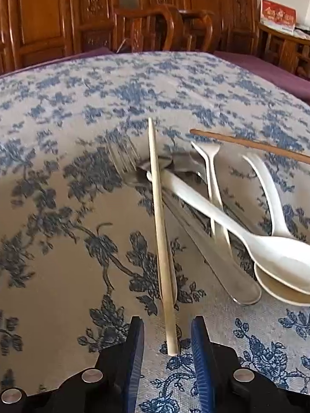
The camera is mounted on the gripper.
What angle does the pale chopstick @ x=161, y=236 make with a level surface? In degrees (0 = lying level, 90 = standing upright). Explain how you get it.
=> Ends: lower x=172, y=355; upper x=150, y=117
Axis, upper to lower (right, down, forward): (0.06, 0.76, -0.64)
Up: (0.05, -0.72, -0.70)
Result: 6°
